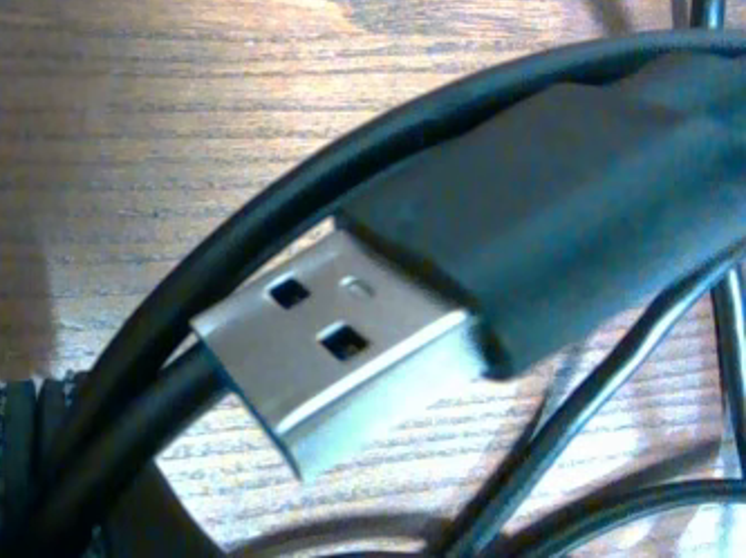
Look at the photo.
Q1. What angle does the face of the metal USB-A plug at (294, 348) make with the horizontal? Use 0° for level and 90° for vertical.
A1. 67°.

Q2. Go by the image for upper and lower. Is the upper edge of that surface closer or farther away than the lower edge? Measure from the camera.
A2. Farther away.

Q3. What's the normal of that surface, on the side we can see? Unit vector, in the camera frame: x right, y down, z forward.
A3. x=-0.05, y=-0.61, z=-0.79

